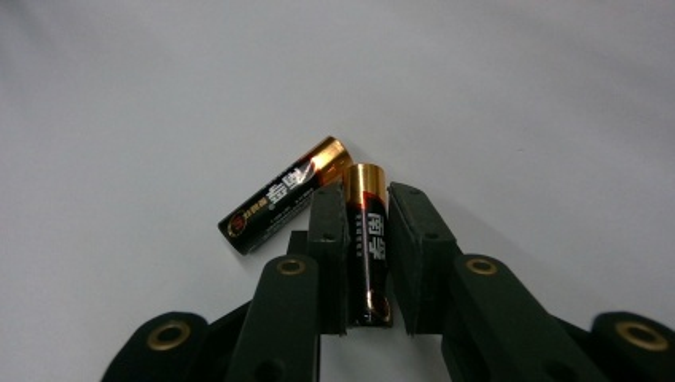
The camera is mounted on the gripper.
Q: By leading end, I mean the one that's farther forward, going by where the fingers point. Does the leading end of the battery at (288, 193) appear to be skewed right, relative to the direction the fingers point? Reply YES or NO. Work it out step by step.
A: Ends: right (343, 145); left (231, 242)
Axis, left to right (right, down, forward): [0.73, -0.65, 0.21]
Fingers: [-0.01, -0.31, 0.95]
Result: YES
